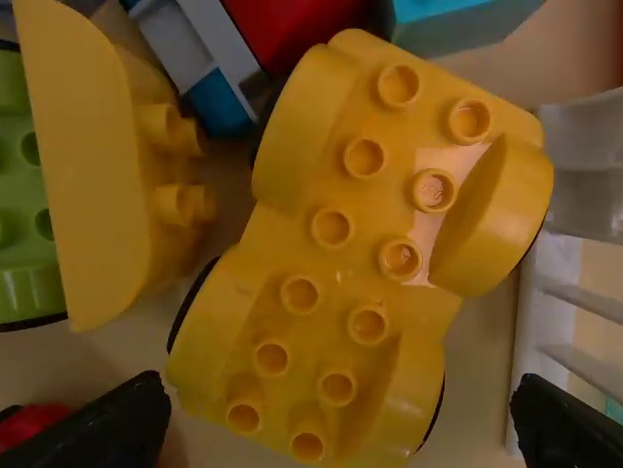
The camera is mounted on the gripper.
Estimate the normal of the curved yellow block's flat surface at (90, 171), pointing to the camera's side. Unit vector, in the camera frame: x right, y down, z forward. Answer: x=-0.04, y=0.10, z=-0.99
